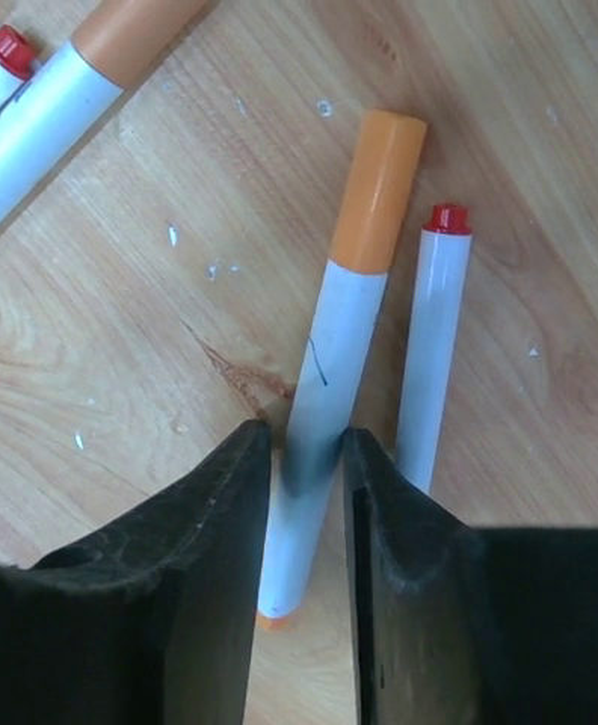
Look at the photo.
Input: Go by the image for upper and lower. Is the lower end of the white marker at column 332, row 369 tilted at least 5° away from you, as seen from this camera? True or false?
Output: True
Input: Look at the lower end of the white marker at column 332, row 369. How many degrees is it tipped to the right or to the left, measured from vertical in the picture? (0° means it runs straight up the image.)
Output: 14° to the left
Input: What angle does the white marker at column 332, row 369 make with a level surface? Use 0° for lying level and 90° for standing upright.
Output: 1°
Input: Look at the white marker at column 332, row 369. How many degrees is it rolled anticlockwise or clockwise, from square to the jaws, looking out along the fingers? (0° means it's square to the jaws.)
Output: 16° clockwise
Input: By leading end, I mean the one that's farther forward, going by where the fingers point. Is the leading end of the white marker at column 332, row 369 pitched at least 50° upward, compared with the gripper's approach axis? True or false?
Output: True
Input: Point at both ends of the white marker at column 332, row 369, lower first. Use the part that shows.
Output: column 268, row 628 and column 396, row 114
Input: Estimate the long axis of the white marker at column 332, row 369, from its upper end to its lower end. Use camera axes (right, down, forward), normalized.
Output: [-0.21, 0.91, 0.35]
